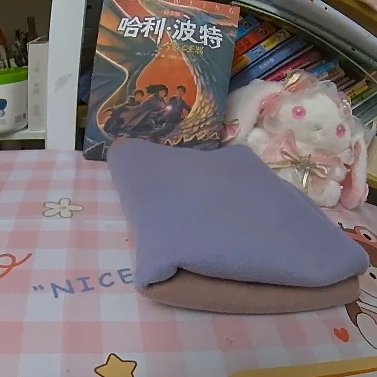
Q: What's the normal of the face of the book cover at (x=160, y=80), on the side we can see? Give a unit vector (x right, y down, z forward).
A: x=-0.01, y=0.19, z=-0.98
